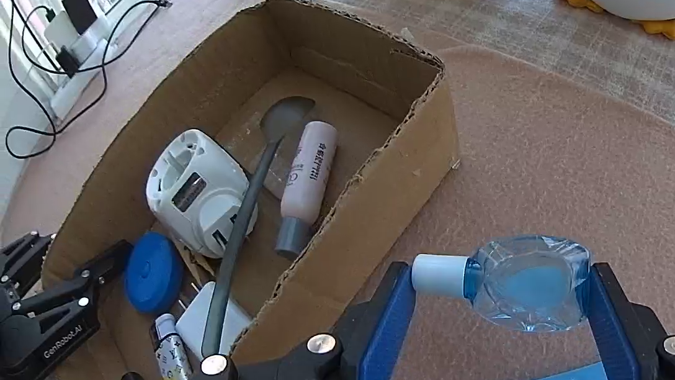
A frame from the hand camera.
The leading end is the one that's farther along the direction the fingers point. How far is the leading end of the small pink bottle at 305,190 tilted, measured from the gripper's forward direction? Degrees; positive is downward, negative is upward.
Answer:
-47
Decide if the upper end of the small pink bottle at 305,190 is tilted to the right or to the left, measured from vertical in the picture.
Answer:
right
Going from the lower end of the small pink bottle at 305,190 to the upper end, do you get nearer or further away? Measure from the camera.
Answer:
further away
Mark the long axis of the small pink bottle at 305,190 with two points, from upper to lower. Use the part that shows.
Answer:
325,122 and 290,258
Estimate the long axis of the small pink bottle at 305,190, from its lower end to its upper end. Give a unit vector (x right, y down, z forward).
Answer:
x=0.21, y=-0.90, z=0.38
